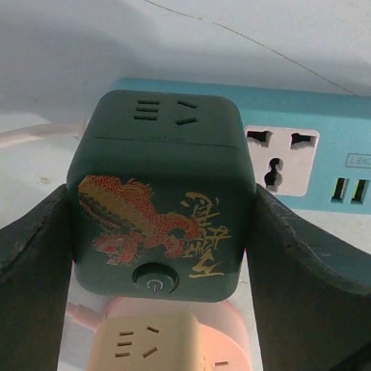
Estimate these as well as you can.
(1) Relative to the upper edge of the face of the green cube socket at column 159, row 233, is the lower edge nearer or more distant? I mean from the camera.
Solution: more distant
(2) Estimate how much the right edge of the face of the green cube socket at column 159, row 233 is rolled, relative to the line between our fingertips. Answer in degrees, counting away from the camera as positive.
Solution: -3
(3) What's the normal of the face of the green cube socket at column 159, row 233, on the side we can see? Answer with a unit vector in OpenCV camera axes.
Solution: [-0.02, 0.56, -0.83]
